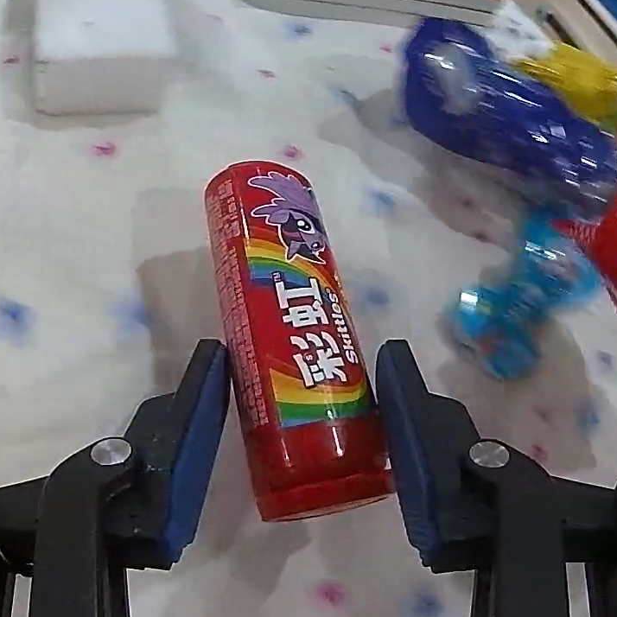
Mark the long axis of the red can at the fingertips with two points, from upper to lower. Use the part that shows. (255,160) and (330,512)
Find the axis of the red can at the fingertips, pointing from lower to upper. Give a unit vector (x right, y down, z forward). [-0.20, -0.87, 0.46]
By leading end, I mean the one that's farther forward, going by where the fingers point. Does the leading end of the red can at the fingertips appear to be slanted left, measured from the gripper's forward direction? Yes.
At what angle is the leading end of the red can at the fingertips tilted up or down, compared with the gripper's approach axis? 37 degrees up.
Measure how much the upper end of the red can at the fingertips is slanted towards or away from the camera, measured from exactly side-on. 28 degrees away.
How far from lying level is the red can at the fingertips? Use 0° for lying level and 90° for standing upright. 5 degrees.
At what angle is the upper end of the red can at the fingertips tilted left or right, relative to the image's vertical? 12 degrees left.
